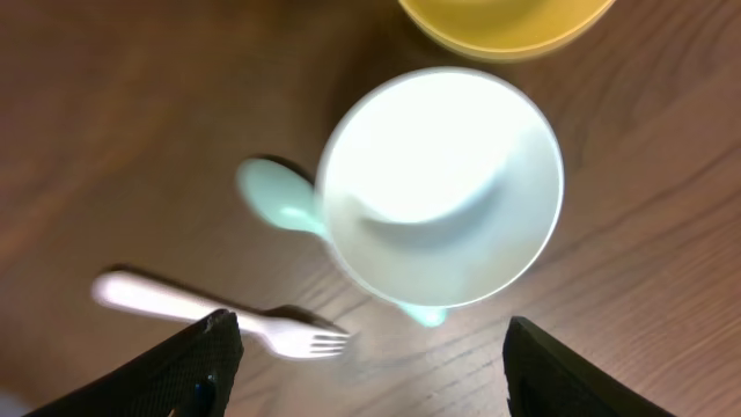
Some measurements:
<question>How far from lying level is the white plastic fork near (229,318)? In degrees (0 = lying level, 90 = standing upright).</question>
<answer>2 degrees.</answer>
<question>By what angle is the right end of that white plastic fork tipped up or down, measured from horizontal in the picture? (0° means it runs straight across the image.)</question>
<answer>Down by 16 degrees.</answer>
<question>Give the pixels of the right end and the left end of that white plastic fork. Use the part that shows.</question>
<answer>(344,351) and (96,279)</answer>
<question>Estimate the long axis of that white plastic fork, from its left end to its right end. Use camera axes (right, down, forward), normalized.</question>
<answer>(0.95, 0.31, 0.11)</answer>
